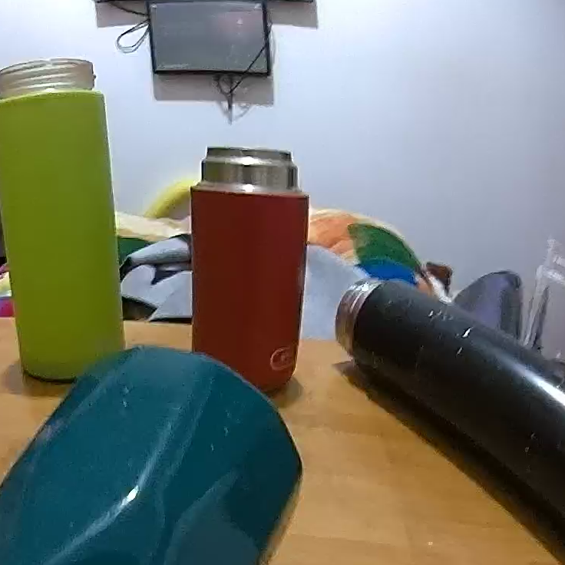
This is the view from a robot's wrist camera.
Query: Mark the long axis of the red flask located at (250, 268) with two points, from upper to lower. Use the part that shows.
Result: (243, 147) and (250, 391)
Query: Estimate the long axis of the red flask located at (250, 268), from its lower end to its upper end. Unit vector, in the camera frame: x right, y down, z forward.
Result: x=0.03, y=-0.98, z=-0.21
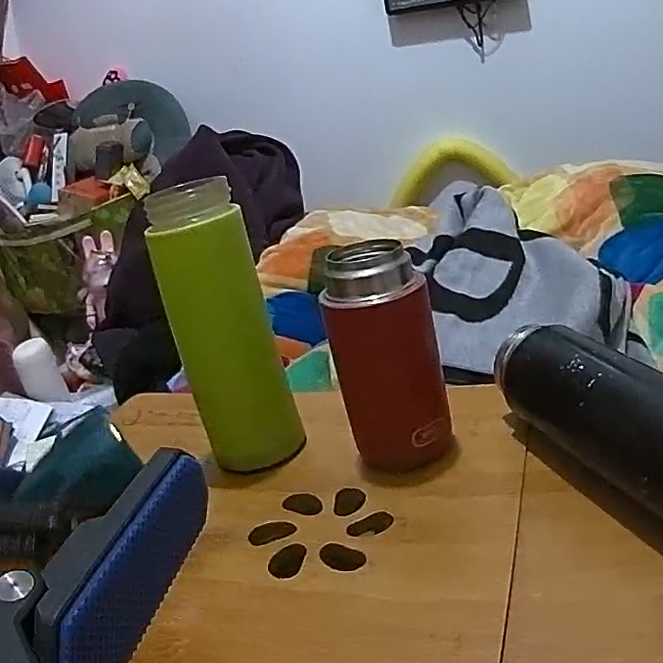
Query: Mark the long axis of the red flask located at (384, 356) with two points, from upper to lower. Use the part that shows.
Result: (358, 239) and (412, 472)
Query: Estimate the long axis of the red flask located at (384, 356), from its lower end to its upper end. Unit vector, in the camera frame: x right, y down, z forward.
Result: x=-0.23, y=-0.92, z=-0.31
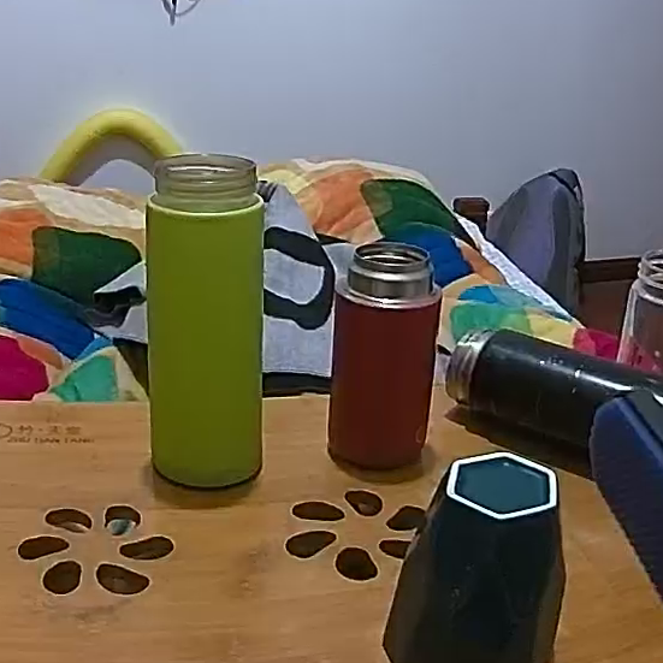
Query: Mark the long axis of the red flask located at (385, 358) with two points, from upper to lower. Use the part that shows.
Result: (397, 241) and (372, 475)
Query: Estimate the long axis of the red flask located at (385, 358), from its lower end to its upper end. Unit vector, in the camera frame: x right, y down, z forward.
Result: x=0.07, y=-0.93, z=-0.35
